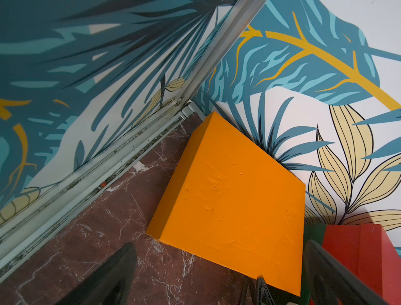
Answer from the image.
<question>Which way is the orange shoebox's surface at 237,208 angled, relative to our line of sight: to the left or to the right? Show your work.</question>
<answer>Normal (right, down, forward): (0.47, -0.28, -0.84)
Result: right</answer>
